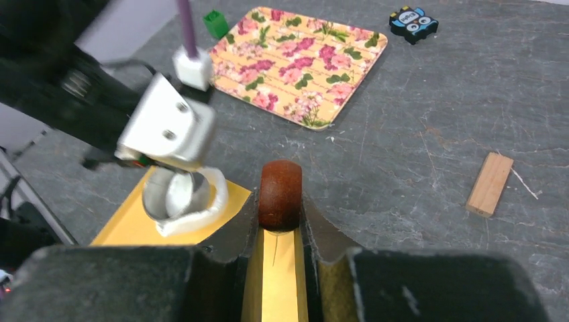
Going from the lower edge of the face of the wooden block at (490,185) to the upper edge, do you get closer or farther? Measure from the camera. Farther.
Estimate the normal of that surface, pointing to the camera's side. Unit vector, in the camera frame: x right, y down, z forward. (-0.23, -0.49, -0.84)
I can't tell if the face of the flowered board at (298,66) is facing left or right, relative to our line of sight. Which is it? Left.
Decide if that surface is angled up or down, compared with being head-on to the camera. Up.
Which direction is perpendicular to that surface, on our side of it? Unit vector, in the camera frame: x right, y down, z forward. (-0.23, -0.49, -0.84)
